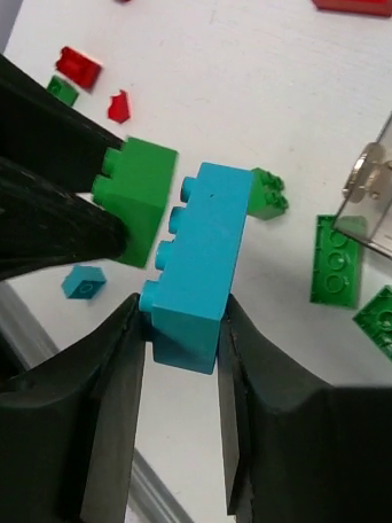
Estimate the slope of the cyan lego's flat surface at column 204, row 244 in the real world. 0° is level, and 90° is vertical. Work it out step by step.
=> Normal (right, down, forward): x=0.03, y=-0.64, z=-0.77
Up: x=-0.62, y=-0.08, z=-0.78
Result: 51 degrees
